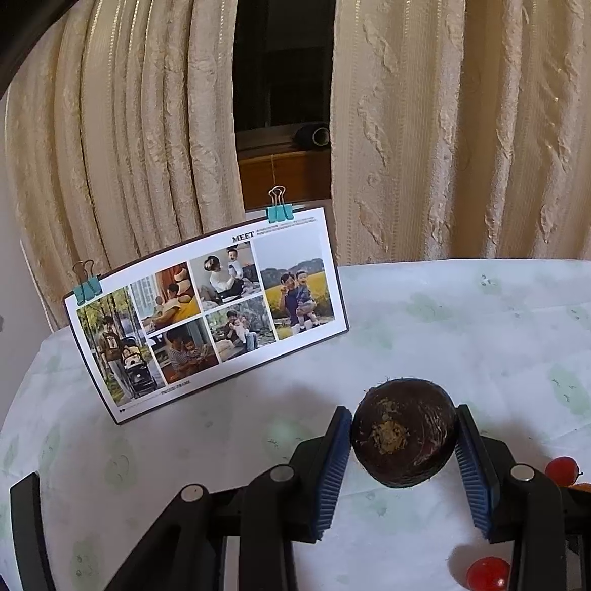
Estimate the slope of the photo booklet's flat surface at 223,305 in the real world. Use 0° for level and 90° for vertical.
72°
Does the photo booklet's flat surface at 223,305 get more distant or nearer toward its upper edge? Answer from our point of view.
nearer
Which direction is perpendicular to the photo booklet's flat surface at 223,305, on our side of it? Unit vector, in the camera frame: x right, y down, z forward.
[0.28, 0.16, -0.95]
